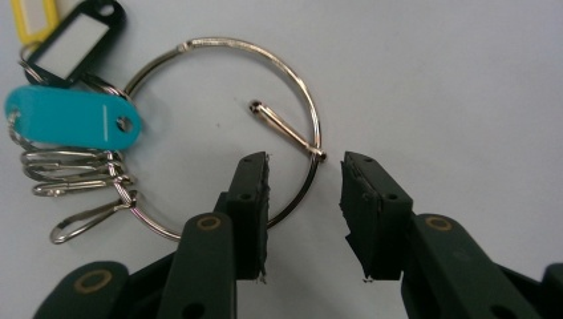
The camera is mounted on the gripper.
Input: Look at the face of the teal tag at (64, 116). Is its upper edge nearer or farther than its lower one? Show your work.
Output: Normal (right, down, forward): (0.08, 0.26, -0.96)
Result: Nearer
